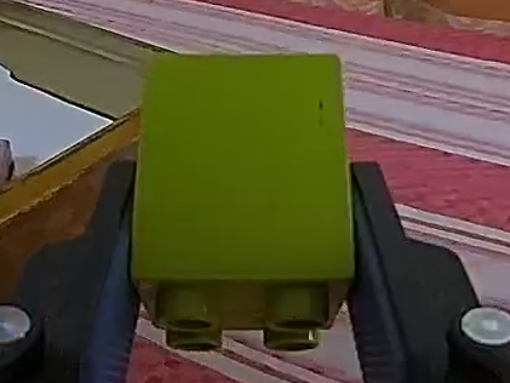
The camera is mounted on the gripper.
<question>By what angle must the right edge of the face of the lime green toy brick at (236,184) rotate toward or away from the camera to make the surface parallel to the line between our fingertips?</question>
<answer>turn it away from the camera by 1 degree</answer>
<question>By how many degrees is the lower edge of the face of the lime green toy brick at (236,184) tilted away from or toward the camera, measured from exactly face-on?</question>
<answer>toward by 22 degrees</answer>
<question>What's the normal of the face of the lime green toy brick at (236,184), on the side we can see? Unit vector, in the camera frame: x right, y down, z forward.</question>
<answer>x=0.01, y=-0.37, z=-0.93</answer>
